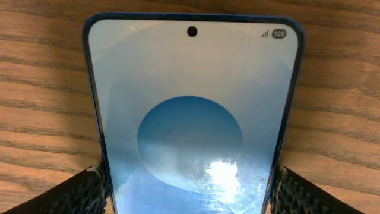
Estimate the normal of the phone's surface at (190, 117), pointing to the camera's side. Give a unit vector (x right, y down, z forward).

(-0.03, 0.37, -0.93)

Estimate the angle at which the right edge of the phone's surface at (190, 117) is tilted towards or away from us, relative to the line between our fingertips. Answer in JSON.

{"direction": "towards", "degrees": 1}

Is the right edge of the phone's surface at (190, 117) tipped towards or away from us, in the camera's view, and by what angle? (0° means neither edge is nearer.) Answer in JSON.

{"direction": "towards", "degrees": 2}

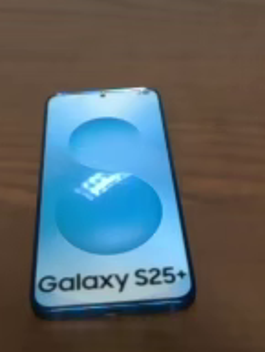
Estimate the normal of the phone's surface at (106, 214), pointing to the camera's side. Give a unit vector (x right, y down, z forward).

(-0.02, -0.70, -0.71)

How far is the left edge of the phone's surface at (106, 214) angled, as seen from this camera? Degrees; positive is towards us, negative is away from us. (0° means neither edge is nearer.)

-4

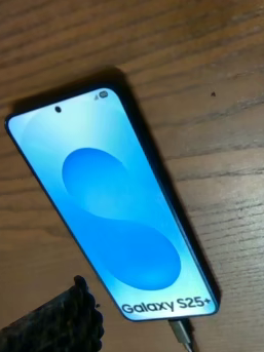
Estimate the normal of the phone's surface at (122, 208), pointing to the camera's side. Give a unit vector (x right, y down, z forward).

(-0.42, 0.44, -0.79)

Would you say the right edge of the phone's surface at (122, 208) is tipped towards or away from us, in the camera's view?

Towards

